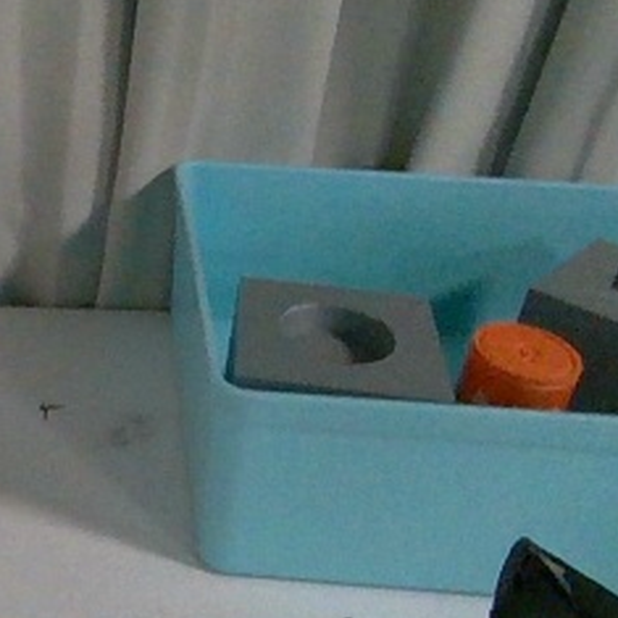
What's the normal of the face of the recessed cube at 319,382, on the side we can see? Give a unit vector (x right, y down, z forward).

[0.14, -0.82, -0.56]

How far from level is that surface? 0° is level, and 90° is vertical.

5 degrees.

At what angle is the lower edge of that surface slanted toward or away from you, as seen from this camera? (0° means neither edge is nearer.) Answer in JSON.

{"direction": "toward", "degrees": 52}

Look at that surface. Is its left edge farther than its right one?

No.

